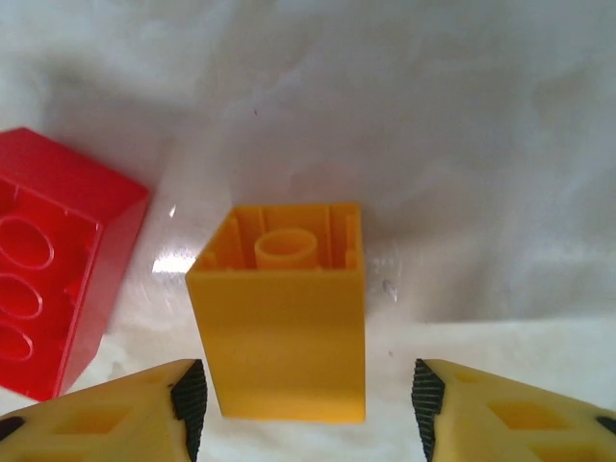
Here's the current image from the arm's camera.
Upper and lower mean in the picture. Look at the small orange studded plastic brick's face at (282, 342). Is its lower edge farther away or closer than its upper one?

farther away

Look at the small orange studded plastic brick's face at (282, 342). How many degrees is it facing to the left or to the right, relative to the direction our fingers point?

to the left by 6°

